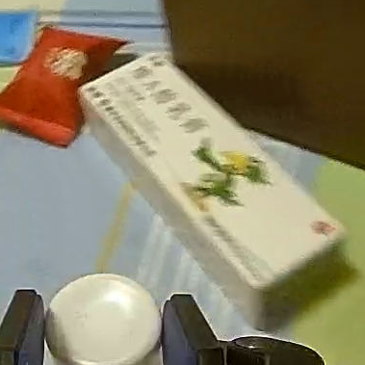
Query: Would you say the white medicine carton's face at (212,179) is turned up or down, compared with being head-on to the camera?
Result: Up
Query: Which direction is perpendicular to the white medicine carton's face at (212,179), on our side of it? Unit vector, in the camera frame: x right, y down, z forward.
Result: (-0.13, -0.64, -0.76)
